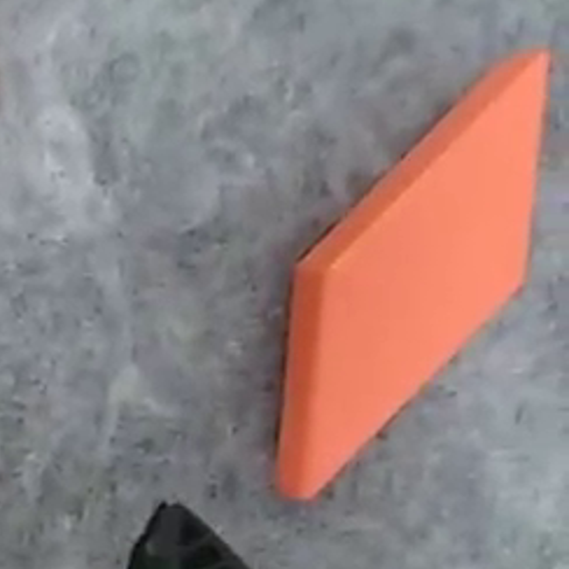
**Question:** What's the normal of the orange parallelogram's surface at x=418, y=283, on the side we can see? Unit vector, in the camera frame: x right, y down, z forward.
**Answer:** [0.57, 0.09, -0.82]

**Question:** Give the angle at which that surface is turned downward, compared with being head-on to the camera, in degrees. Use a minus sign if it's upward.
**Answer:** 7

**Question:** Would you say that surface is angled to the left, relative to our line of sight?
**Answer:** No.

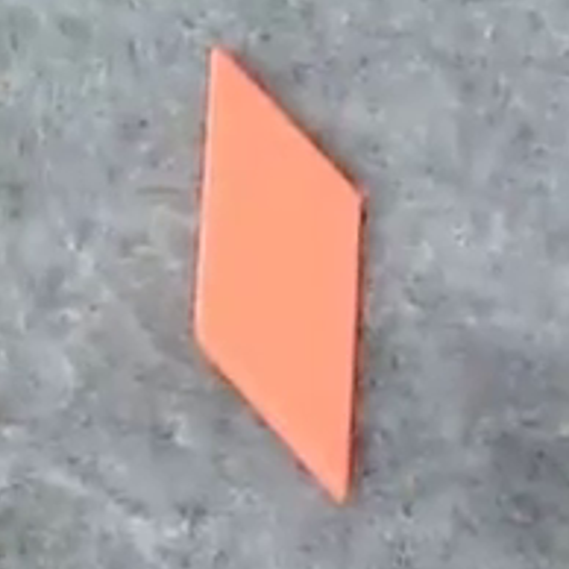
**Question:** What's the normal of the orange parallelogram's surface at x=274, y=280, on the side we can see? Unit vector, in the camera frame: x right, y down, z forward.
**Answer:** [0.01, -0.27, -0.96]

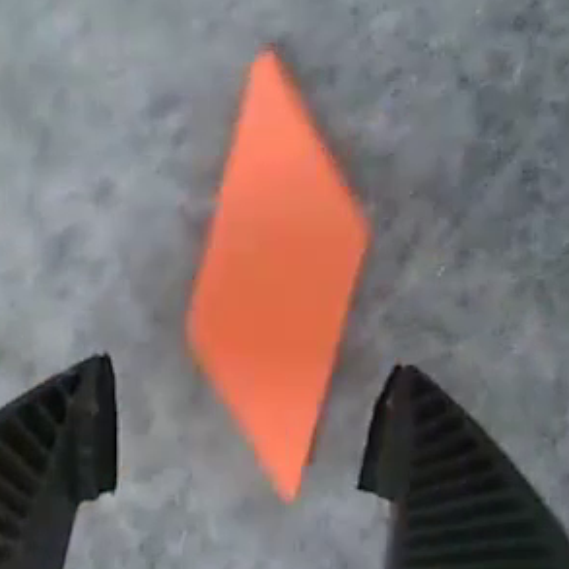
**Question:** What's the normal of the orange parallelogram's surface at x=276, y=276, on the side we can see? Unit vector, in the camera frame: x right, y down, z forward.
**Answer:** [0.17, 0.13, -0.98]

